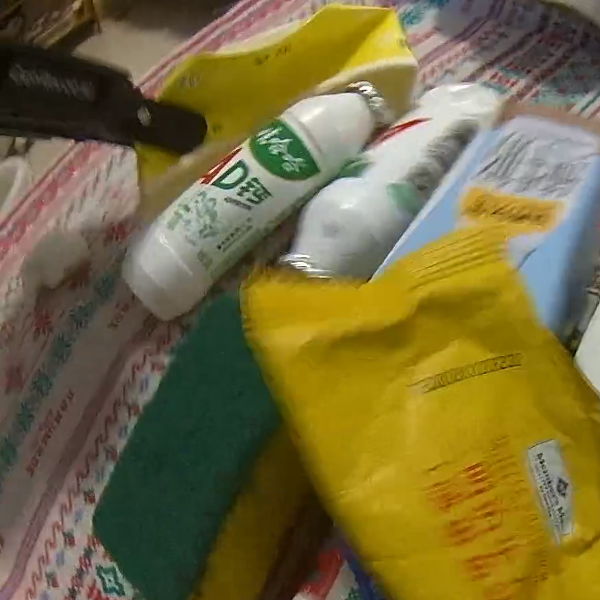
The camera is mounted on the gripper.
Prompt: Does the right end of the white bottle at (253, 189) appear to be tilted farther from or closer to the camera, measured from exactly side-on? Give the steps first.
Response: Ends: right (380, 96); left (142, 301)
Axis, left to right (right, down, forward): x=0.69, y=-0.69, z=0.20
Result: Farther

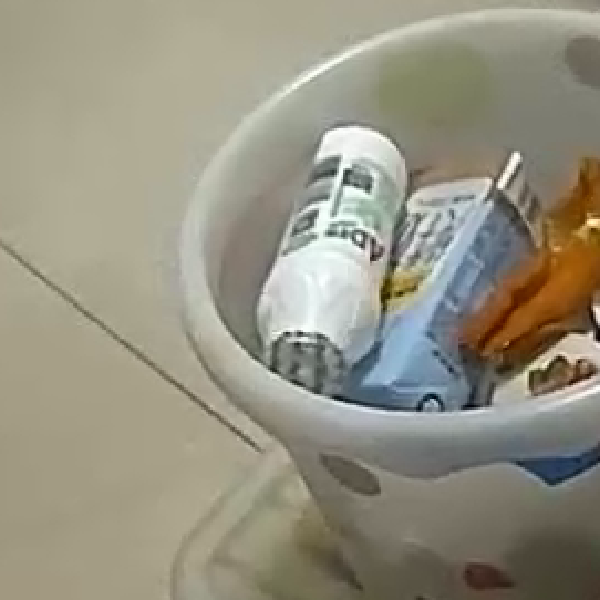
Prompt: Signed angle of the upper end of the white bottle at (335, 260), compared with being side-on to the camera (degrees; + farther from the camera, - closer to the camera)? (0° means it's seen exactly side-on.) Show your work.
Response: Ends: upper (376, 132); lower (296, 387)
Axis, lower to upper (right, down, forward): x=0.21, y=-0.65, z=0.73
Result: 50

